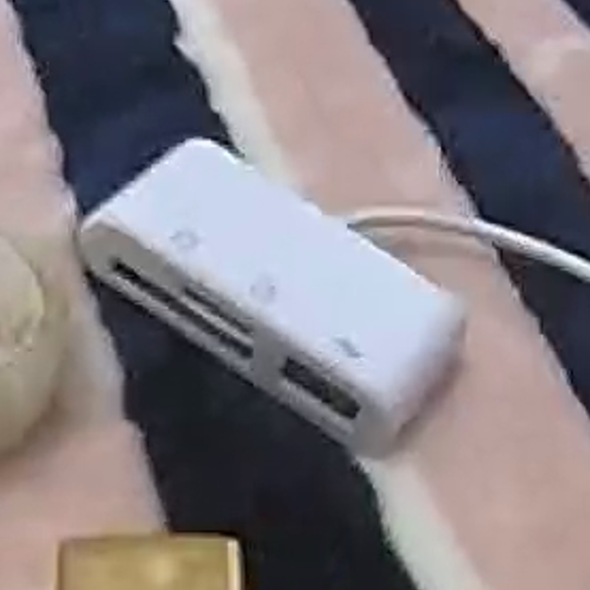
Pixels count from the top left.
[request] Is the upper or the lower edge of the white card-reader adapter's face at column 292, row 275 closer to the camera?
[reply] the lower edge
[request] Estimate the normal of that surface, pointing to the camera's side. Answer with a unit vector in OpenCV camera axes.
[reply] x=0.27, y=-0.68, z=-0.68
